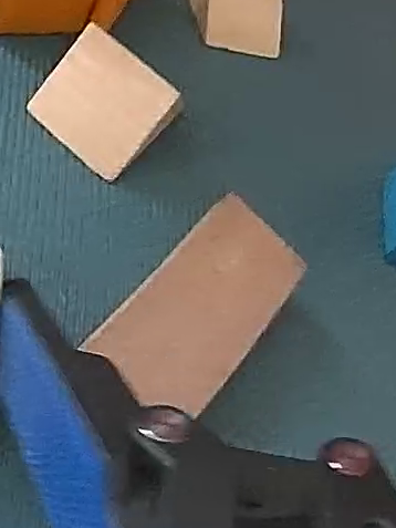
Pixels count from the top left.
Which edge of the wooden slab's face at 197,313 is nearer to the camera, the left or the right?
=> left
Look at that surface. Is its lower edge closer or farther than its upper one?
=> closer
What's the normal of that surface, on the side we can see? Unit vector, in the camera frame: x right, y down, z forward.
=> [0.47, -0.43, -0.77]
